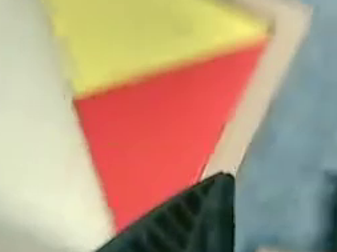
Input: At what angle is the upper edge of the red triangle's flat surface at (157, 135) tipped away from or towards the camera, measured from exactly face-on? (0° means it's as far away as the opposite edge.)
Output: Away from the camera by 1°.
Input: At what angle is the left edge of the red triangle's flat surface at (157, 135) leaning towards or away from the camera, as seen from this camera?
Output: Away from the camera by 8°.
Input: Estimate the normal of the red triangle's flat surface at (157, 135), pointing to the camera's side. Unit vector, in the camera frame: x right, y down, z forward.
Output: [-0.12, -0.03, -0.99]
